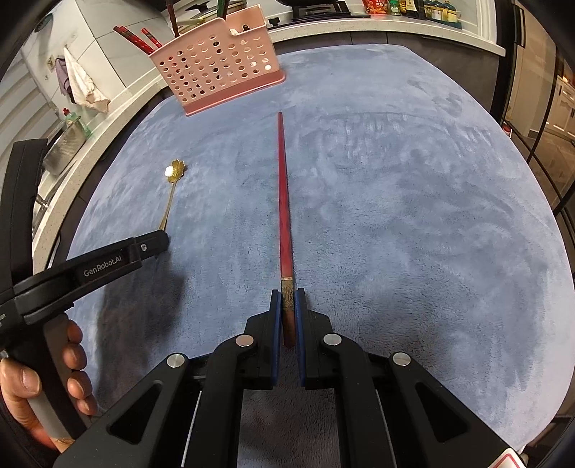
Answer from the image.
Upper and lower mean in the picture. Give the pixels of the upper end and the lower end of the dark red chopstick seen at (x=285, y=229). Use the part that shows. (x=280, y=112) and (x=290, y=347)
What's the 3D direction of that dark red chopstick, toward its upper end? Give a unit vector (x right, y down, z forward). [-0.04, -0.84, 0.54]
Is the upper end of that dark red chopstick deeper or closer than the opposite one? deeper
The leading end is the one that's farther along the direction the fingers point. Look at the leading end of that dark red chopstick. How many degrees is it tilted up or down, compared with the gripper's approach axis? up by 44°
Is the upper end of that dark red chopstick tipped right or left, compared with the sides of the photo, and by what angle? left by 2°
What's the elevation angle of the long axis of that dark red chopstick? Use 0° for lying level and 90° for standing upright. 2°
